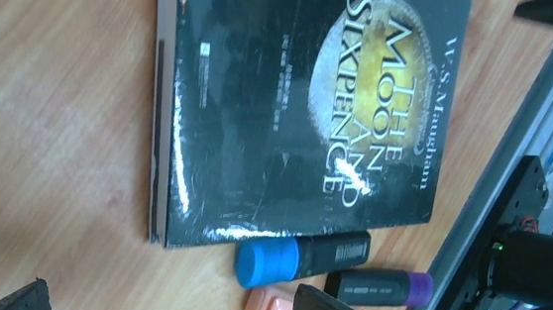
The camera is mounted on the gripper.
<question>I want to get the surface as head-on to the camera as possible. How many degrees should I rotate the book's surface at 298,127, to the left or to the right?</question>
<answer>Turn it left by 46 deg</answer>
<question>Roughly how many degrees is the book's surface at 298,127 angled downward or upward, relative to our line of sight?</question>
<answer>Down by 3 deg</answer>
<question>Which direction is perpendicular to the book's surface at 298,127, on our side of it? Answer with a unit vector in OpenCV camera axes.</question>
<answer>(0.69, 0.08, -0.72)</answer>
